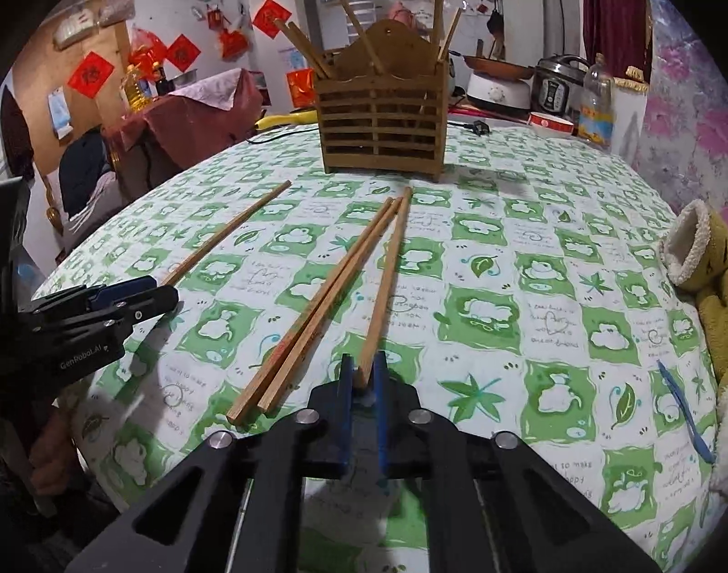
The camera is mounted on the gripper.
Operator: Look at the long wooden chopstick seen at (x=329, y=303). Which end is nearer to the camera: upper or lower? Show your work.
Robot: Ends: upper (x=400, y=197); lower (x=261, y=410)
Axis, lower to upper (right, down, forward): x=0.37, y=-0.64, z=0.67
Result: lower
